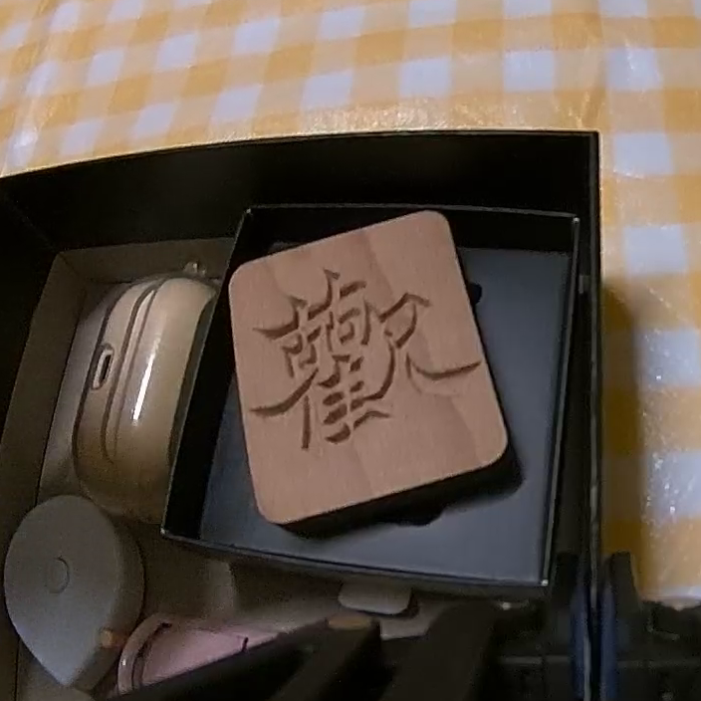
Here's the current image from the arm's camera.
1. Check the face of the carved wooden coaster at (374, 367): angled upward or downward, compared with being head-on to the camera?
Upward
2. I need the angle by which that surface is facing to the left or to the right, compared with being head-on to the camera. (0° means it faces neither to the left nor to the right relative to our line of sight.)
To the left by 15 deg
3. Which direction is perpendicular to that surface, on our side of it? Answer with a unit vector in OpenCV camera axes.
[-0.26, -0.41, -0.87]
